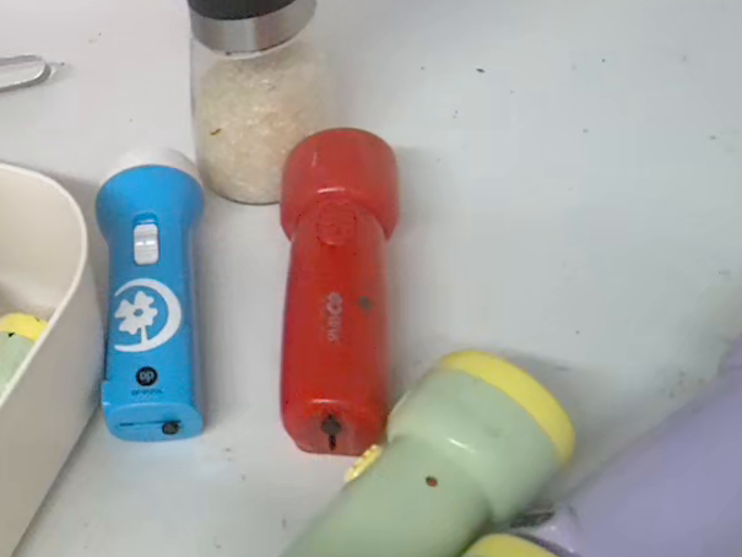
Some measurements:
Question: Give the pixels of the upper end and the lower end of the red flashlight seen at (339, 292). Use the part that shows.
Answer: (345, 128) and (333, 453)

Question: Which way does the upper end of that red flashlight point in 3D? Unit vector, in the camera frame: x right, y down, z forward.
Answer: [0.00, -0.79, 0.61]

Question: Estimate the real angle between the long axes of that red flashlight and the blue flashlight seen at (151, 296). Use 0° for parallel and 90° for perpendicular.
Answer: 9 deg

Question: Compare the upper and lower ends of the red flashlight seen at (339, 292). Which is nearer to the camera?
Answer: the lower end

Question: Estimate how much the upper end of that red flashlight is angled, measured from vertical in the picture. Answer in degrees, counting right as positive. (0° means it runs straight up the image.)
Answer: 2

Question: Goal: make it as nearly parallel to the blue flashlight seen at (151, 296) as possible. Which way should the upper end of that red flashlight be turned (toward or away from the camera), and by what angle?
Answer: turn it 4 deg toward the camera

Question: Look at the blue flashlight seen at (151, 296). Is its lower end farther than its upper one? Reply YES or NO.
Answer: NO

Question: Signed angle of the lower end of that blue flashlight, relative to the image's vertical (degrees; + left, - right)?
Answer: 0

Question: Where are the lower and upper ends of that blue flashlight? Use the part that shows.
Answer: (150, 441) and (151, 151)

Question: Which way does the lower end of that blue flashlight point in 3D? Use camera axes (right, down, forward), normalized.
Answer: [0.13, 0.83, -0.55]

